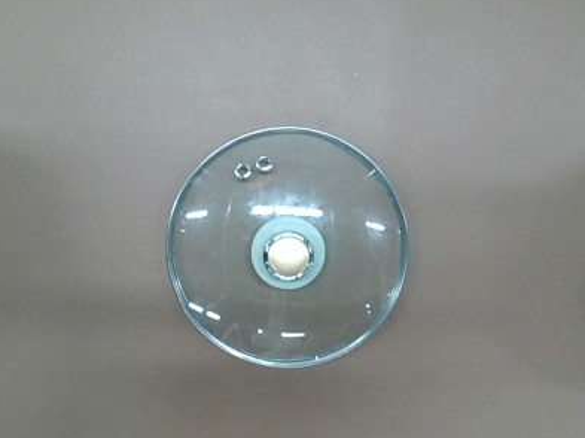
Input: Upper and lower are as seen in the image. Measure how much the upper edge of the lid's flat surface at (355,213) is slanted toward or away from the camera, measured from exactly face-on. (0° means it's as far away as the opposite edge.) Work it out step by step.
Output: Normal (right, down, forward): [0.05, 0.08, -1.00]
Result: toward by 4 degrees
